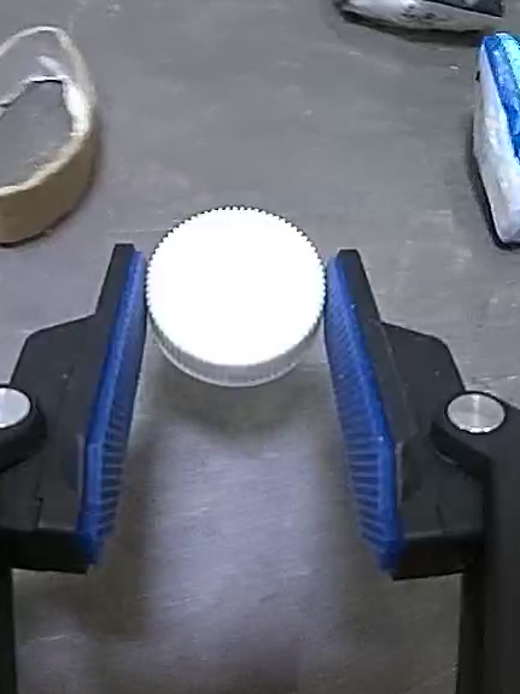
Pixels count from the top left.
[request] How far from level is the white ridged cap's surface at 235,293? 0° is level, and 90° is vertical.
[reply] 8°
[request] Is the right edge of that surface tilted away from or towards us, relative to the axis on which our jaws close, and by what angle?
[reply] 1° towards
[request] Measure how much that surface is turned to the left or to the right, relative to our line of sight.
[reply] 0°
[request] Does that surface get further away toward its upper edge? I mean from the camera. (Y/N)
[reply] Y
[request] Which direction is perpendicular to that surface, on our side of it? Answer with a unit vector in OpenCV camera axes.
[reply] x=0.02, y=-0.35, z=-0.94
